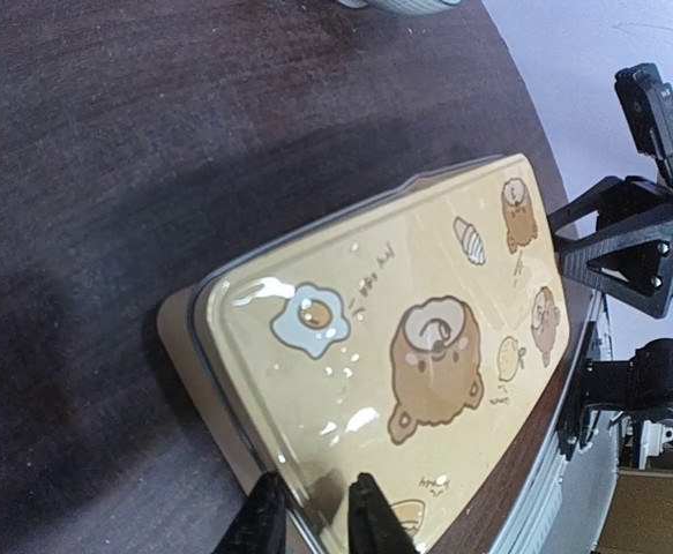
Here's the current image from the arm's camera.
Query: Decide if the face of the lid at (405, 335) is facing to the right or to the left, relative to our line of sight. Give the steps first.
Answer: Normal (right, down, forward): x=0.61, y=-0.10, z=-0.79
Result: Right
